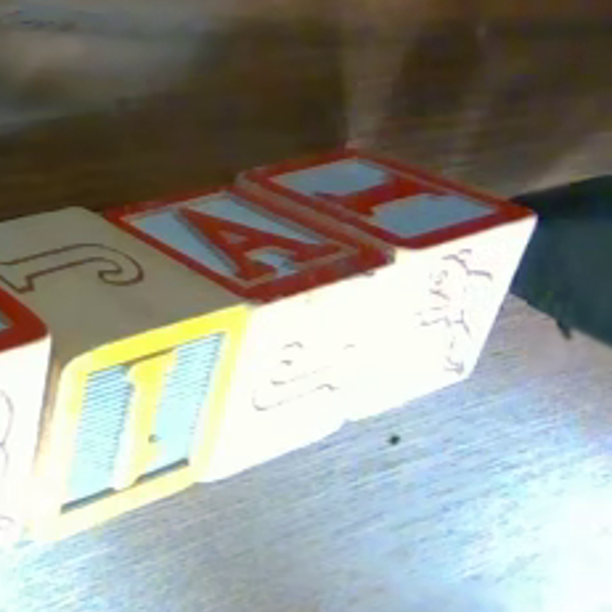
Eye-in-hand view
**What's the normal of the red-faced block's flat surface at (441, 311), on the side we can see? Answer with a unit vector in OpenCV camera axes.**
(0.77, 0.43, -0.47)

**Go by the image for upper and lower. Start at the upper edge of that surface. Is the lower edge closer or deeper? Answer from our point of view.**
deeper

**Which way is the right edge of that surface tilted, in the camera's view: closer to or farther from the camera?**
farther from the camera

